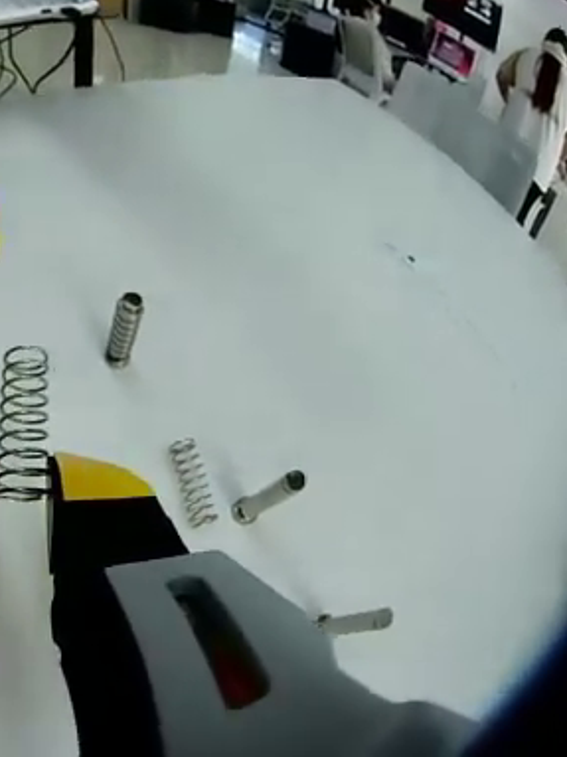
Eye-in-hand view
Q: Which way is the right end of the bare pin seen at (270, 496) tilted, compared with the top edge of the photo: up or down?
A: up
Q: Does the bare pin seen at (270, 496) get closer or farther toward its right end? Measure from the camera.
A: closer
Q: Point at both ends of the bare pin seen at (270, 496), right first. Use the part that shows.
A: (305, 475) and (234, 516)
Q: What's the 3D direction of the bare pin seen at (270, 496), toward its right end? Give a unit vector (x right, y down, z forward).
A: (0.46, -0.50, -0.74)
